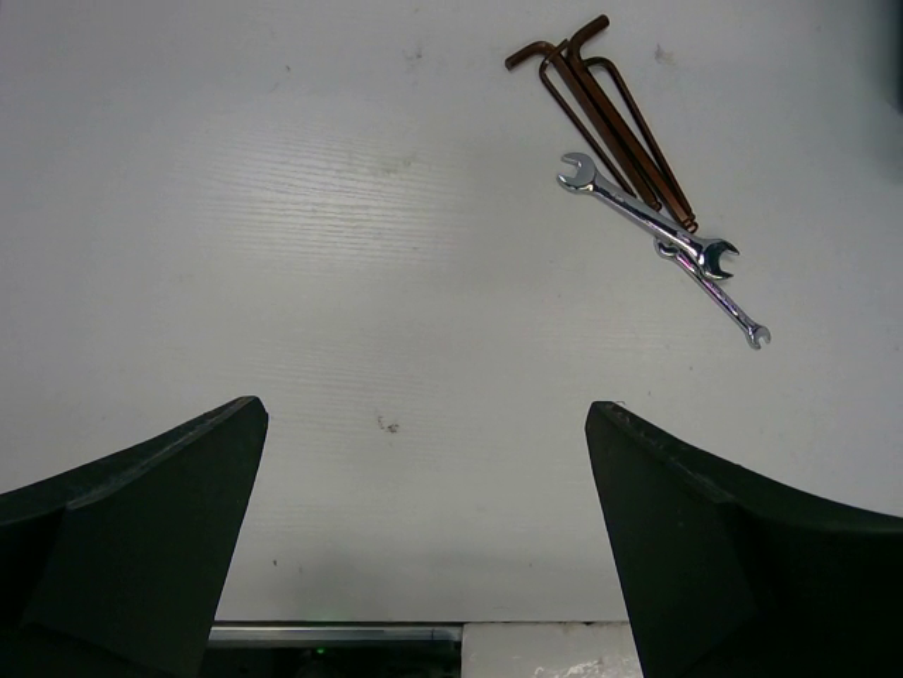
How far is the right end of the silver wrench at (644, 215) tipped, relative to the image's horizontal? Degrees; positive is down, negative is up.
32
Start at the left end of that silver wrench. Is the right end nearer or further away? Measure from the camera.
further away
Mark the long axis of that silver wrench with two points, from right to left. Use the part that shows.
(734, 272) and (559, 161)
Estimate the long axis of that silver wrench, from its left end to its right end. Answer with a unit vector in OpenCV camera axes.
(0.86, 0.50, 0.09)
